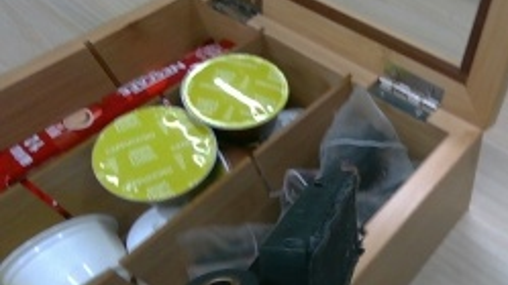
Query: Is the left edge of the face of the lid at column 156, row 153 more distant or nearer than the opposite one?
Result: more distant
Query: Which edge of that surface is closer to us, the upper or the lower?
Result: lower
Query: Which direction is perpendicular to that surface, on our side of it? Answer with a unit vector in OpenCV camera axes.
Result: [-0.08, -0.53, -0.84]
